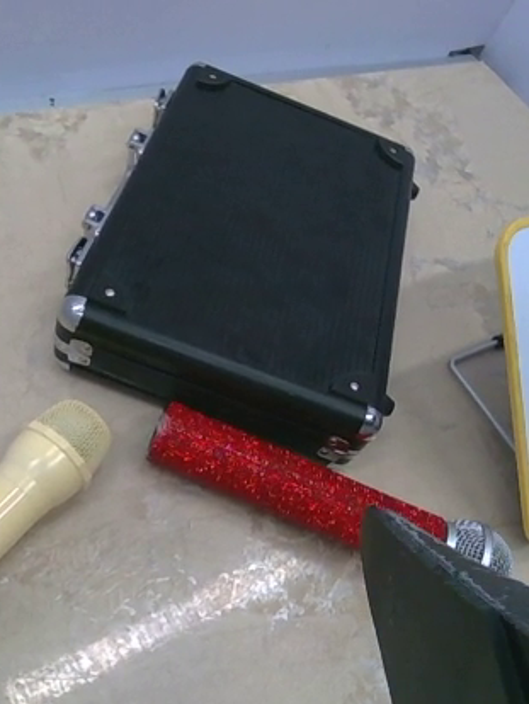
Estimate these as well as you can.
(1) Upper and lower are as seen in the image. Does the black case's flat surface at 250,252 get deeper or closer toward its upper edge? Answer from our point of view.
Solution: Deeper.
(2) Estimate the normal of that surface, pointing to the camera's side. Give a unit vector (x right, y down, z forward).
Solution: x=0.32, y=-0.57, z=-0.76
